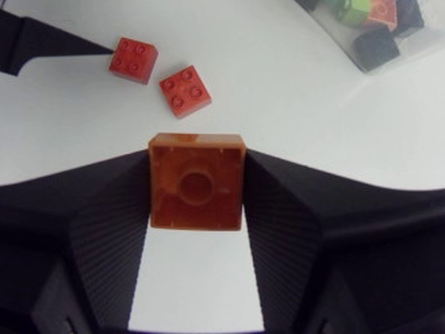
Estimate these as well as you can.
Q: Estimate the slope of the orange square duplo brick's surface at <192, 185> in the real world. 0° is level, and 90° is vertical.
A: 19°
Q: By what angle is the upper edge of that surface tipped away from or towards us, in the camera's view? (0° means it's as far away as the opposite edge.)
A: 22° towards
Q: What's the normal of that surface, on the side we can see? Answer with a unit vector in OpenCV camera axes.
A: [-0.06, 0.32, -0.94]
